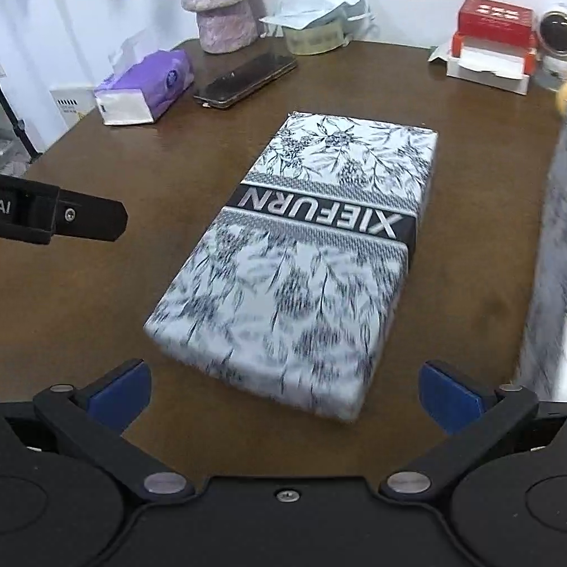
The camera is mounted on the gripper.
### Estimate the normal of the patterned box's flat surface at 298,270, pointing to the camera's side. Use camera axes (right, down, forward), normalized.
x=-0.16, y=-0.58, z=-0.80

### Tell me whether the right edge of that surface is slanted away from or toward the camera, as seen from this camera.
Toward.

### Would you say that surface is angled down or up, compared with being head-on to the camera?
Up.

